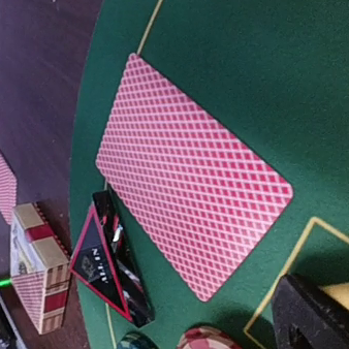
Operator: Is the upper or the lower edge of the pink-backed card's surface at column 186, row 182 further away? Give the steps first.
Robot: Normal (right, down, forward): (-0.71, 0.18, -0.68)
Result: Lower
